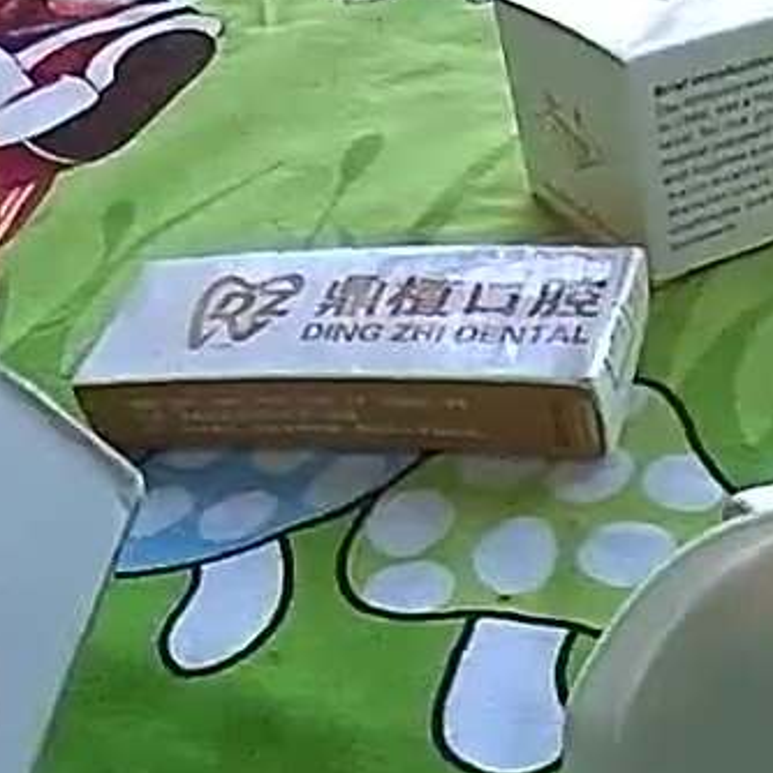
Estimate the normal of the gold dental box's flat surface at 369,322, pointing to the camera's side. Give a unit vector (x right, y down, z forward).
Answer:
x=-0.24, y=-0.73, z=-0.64
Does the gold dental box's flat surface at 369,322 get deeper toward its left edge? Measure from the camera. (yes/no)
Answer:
Yes
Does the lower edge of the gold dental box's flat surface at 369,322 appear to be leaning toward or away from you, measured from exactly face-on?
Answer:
Toward
